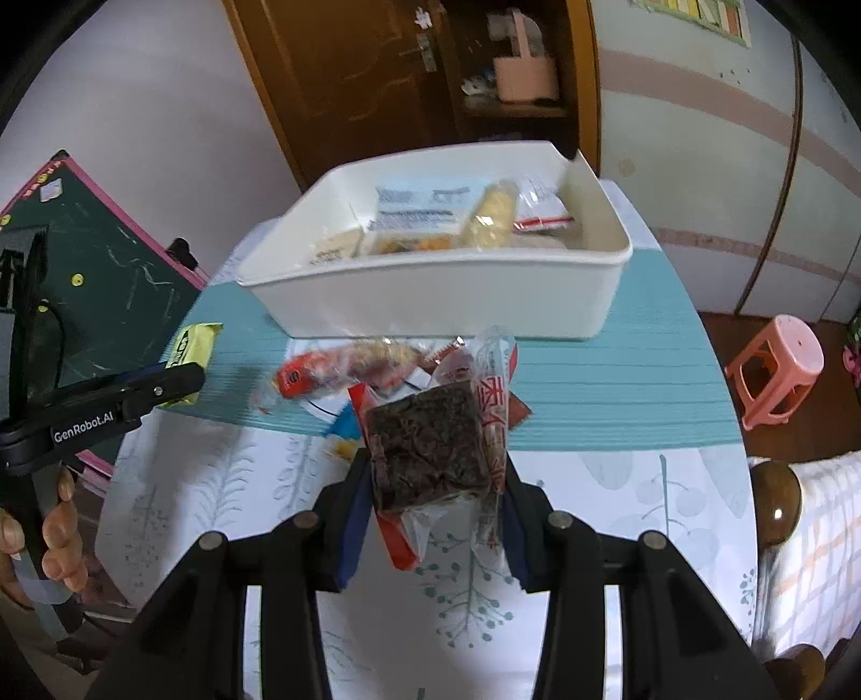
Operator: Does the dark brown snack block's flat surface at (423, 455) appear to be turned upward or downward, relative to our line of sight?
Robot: up
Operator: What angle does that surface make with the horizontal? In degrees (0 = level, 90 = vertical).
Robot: 11°
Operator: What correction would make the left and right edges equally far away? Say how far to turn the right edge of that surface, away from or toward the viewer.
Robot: turn it away from the viewer by 4°
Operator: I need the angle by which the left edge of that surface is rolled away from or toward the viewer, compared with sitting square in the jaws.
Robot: away by 3°
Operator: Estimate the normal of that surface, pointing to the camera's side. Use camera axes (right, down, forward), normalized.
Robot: x=-0.05, y=-0.54, z=-0.84
